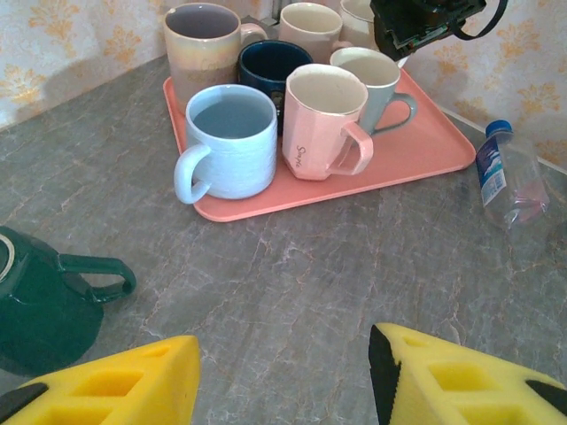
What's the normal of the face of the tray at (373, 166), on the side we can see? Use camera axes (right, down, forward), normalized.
x=0.11, y=-0.59, z=-0.80
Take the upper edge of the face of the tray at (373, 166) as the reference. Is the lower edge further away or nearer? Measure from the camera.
Nearer.
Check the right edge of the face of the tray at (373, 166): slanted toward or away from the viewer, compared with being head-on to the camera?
Away from the viewer.
